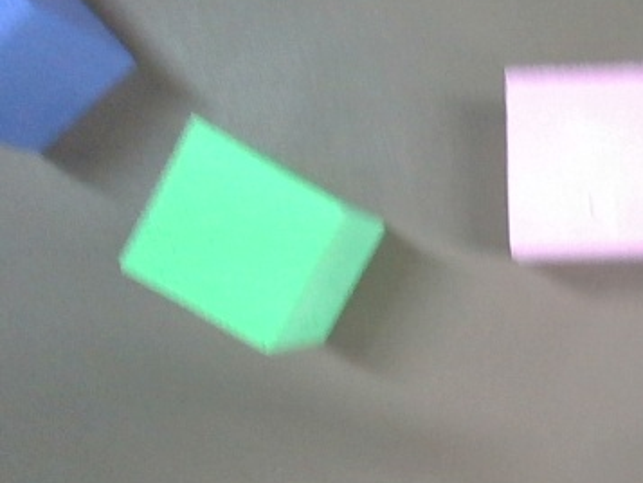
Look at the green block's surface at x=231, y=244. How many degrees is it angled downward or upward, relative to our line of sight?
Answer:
Up by 3 degrees.
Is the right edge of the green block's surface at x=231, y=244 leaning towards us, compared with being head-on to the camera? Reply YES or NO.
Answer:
YES
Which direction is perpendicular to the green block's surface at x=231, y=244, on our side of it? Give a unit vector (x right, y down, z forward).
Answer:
x=-0.30, y=-0.06, z=-0.95
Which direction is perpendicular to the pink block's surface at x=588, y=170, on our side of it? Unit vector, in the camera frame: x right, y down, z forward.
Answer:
x=-0.33, y=-0.04, z=-0.94
